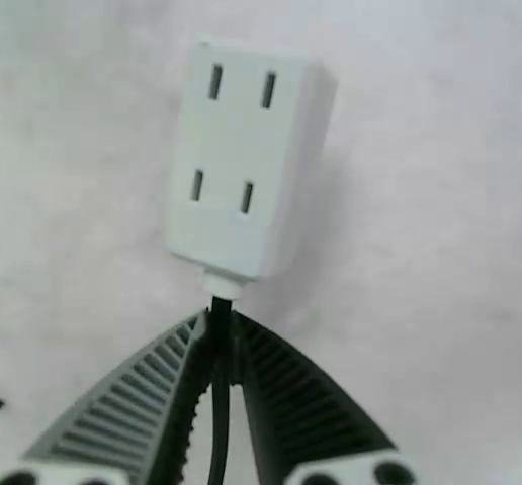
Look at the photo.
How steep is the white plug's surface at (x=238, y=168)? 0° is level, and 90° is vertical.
13 degrees.
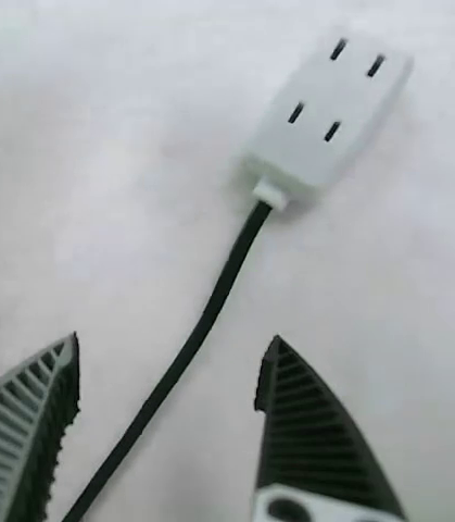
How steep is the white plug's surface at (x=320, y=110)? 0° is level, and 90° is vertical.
0 degrees.
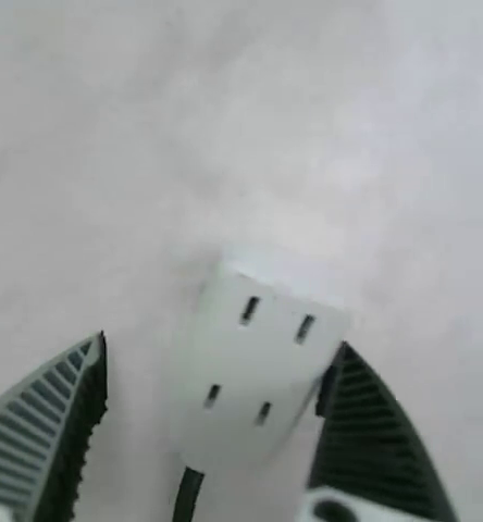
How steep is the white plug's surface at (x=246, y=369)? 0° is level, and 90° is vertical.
1 degree.
